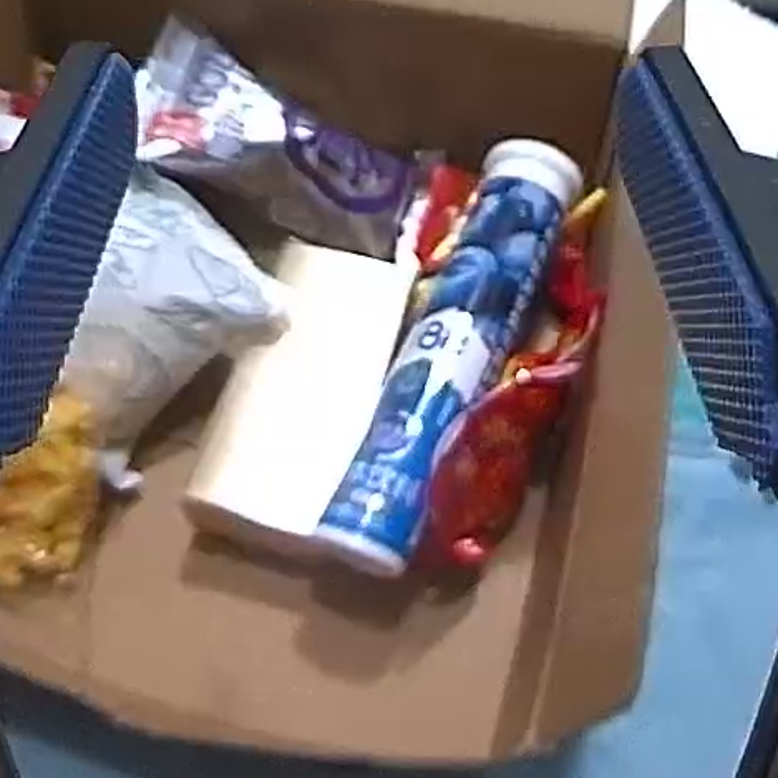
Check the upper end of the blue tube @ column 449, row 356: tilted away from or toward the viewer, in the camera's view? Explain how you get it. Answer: Ends: upper column 551, row 146; lower column 338, row 559
Axis, lower to upper (right, down, forward): [0.43, -0.83, 0.37]
Result: Away.
